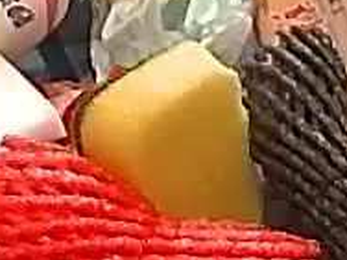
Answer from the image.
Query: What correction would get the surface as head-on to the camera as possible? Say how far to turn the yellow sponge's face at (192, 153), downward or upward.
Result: Turn it 8° upward.
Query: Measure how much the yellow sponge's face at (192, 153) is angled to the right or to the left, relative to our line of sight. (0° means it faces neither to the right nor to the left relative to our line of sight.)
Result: 31° to the right.
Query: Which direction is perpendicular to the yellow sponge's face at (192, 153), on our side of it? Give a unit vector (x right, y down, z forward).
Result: x=0.50, y=0.10, z=-0.86
